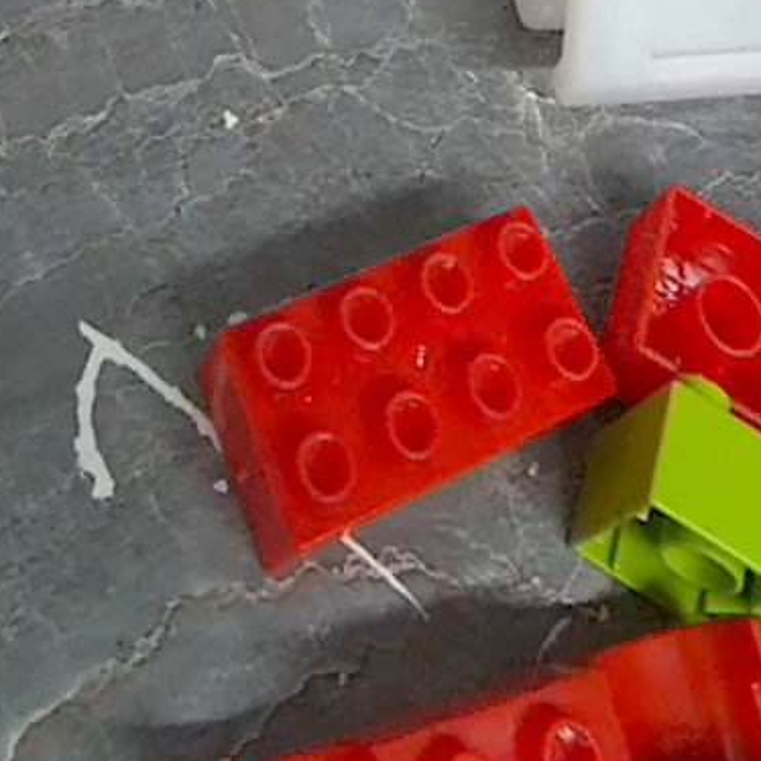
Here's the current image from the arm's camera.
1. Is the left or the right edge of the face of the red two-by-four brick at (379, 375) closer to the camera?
left
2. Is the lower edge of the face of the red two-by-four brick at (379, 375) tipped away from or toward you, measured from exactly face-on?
toward
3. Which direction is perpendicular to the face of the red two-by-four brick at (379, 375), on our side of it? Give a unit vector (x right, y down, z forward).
[0.31, -0.26, -0.91]
